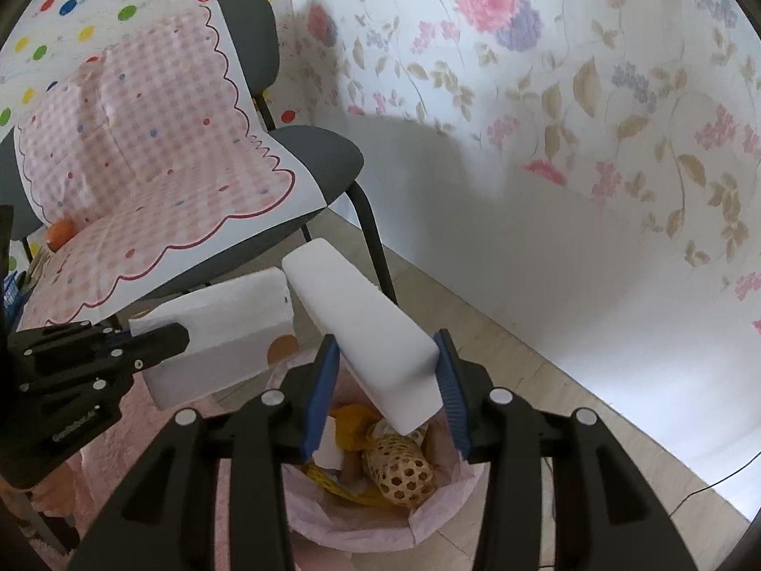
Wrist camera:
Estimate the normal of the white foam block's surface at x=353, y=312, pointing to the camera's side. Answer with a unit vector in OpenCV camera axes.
(-0.13, -0.69, -0.71)
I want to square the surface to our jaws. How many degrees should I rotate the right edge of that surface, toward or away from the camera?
turn it away from the camera by 7°
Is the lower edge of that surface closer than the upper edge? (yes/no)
yes
